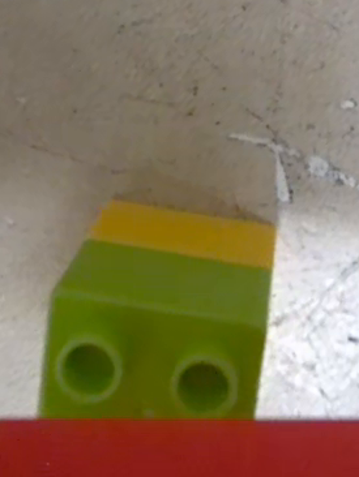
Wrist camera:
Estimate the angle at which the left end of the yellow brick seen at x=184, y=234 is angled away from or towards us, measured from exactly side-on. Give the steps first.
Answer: Ends: left x=92, y=217; right x=274, y=250
Axis, right to left (right, down, forward): (-0.98, -0.17, 0.12)
Result: Away from us by 6 degrees.
